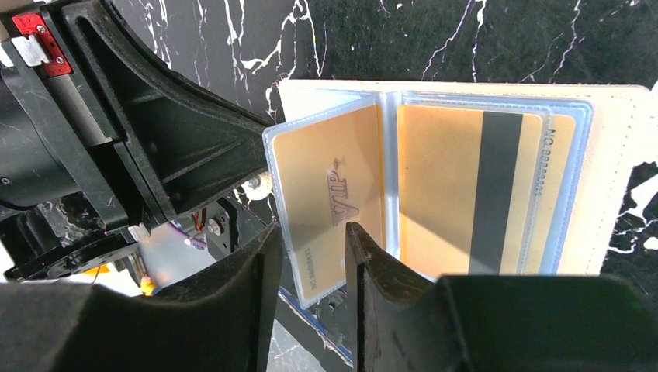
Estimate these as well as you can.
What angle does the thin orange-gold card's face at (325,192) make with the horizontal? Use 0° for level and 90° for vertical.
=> 70°
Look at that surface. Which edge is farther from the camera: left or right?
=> The right edge
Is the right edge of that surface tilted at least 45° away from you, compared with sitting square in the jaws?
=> No
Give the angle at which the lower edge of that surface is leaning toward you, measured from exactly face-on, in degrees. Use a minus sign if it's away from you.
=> -22
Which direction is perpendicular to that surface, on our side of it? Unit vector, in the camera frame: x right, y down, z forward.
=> x=0.47, y=0.31, z=-0.83
